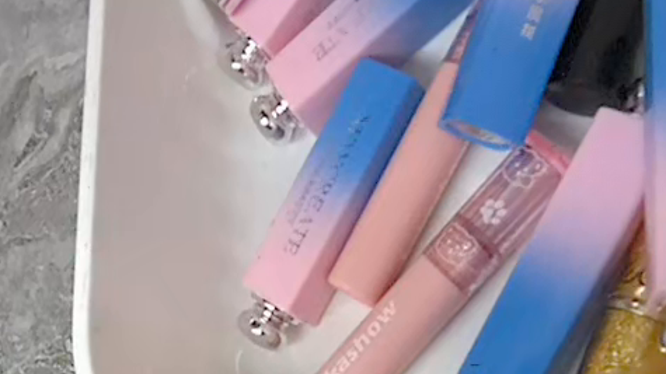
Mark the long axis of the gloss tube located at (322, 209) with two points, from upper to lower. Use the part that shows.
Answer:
(393, 65) and (256, 343)
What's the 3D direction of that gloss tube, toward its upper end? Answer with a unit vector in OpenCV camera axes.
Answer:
x=0.47, y=-0.88, z=0.08
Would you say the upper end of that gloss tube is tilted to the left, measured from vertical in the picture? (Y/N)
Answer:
N
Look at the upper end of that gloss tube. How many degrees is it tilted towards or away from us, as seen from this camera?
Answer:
3° away
